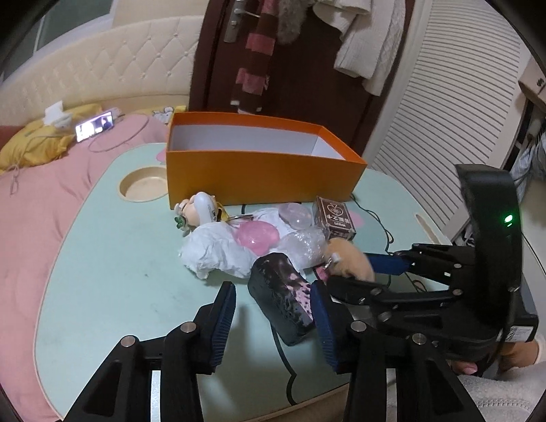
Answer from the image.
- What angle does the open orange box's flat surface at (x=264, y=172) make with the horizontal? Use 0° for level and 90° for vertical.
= 87 deg
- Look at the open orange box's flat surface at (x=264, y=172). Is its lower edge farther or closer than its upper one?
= farther
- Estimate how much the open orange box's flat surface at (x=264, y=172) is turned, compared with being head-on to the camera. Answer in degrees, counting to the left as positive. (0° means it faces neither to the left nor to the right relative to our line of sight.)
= -21
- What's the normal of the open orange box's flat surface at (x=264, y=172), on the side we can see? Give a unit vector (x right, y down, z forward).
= x=0.33, y=0.70, z=-0.64
